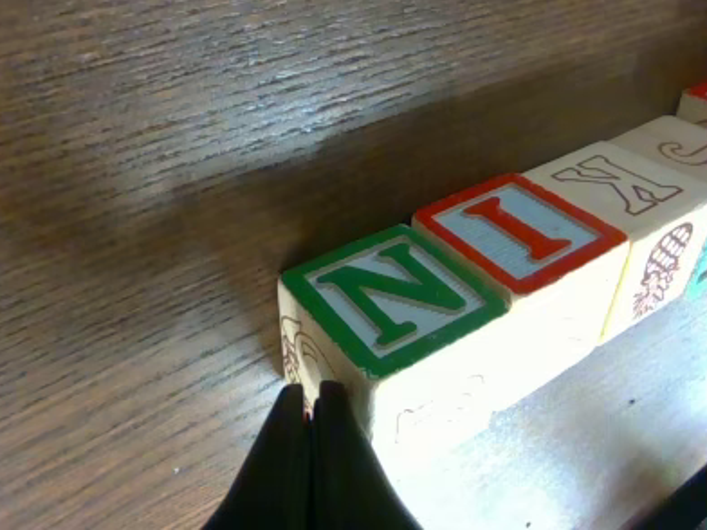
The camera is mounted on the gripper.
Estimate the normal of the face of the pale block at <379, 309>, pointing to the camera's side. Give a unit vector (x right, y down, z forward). (-0.01, -0.72, -0.69)
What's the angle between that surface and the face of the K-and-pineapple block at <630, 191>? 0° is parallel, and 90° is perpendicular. 3°
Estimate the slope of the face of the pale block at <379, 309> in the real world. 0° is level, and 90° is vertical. 87°
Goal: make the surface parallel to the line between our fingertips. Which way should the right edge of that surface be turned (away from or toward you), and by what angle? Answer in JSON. {"turn": "away", "degrees": 3}
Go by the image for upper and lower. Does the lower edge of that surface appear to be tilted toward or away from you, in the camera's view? toward
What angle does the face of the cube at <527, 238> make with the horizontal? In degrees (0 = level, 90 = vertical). 86°
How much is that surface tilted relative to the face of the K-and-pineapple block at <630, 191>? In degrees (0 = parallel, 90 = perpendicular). 0°
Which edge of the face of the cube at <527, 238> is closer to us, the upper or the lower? the lower edge
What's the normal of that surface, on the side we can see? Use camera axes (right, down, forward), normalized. (0.03, -0.73, -0.69)
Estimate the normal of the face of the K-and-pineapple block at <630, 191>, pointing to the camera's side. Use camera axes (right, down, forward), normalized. (0.03, -0.73, -0.68)
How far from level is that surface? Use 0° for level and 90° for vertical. 86°
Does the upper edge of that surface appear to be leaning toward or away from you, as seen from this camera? away
